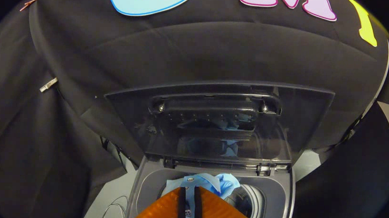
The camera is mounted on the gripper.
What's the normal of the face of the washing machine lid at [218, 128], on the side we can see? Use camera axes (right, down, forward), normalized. [-0.23, 0.64, -0.74]
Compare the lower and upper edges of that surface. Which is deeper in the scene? The lower edge
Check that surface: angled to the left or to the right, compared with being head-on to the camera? To the left
